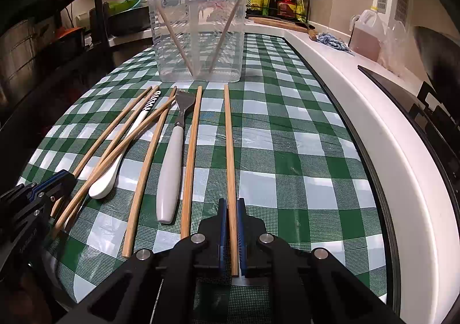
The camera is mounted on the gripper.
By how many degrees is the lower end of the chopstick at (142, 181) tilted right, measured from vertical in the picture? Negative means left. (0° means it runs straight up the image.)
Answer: -15
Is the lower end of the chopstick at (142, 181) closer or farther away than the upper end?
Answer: Closer
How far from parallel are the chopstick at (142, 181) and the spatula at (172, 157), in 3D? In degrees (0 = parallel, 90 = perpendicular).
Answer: 2°
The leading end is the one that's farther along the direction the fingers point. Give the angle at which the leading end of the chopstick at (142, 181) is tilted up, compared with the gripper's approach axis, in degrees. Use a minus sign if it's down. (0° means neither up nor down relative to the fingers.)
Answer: 35
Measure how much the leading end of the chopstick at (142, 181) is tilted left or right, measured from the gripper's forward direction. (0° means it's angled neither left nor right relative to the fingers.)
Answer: 3° left
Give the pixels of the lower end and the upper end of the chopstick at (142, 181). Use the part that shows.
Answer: (126, 257) and (167, 106)
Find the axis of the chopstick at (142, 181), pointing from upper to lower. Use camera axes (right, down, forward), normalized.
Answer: [0.04, 0.77, -0.64]
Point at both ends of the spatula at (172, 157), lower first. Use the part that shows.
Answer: (164, 223) and (187, 92)
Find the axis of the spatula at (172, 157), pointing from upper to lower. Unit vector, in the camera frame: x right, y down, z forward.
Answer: [0.07, 0.77, -0.64]
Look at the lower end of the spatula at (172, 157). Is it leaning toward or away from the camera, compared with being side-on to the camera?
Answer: Toward the camera
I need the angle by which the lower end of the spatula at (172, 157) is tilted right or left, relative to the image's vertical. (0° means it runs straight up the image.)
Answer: 10° left
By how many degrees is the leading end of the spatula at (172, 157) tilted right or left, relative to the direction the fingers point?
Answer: 5° left
